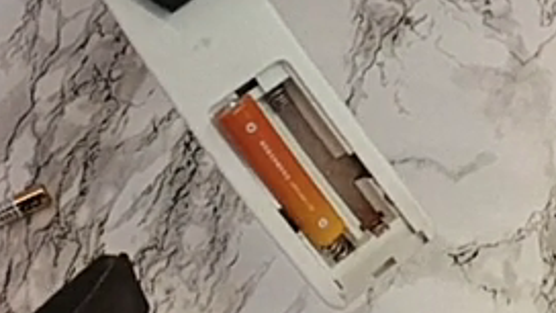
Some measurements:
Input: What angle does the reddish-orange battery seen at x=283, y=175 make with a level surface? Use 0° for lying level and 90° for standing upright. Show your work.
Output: Ends: upper x=229, y=106; lower x=338, y=243
Axis, lower to upper (right, down, forward): x=-0.59, y=-0.78, z=-0.21
Up: x=-0.05, y=-0.50, z=-0.86
Result: 37°
